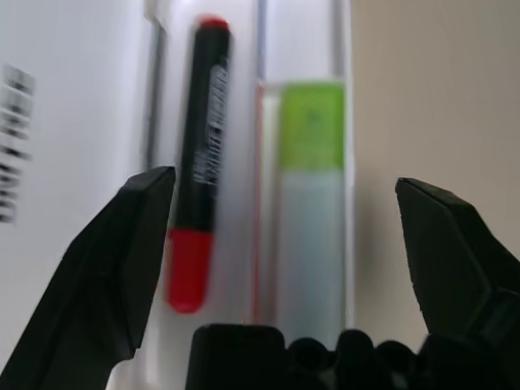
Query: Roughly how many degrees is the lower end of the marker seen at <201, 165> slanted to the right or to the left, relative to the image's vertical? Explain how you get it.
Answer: Ends: lower <187, 313>; upper <215, 17>
Result: left by 5°
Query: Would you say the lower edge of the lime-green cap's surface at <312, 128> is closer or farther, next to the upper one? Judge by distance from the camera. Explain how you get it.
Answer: Normal (right, down, forward): x=-0.24, y=-0.14, z=-0.96
Result: closer
